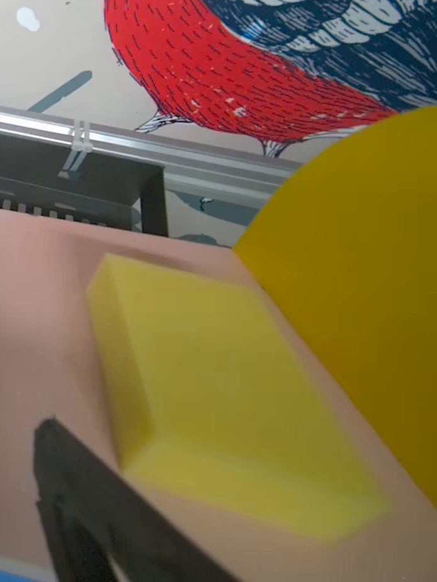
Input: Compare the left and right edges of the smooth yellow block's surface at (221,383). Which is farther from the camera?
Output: Right.
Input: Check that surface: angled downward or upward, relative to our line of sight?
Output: Up.
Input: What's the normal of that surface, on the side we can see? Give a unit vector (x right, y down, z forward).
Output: [0.48, -0.71, -0.52]
